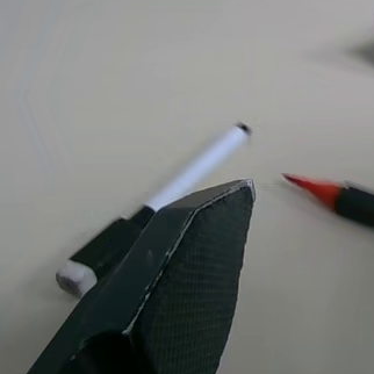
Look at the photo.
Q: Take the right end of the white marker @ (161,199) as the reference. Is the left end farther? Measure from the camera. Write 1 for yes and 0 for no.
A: 0
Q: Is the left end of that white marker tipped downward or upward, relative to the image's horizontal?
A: down
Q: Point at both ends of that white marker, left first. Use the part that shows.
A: (59,285) and (248,127)
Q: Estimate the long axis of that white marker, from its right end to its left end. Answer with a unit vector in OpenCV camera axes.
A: x=-0.61, y=0.56, z=-0.56
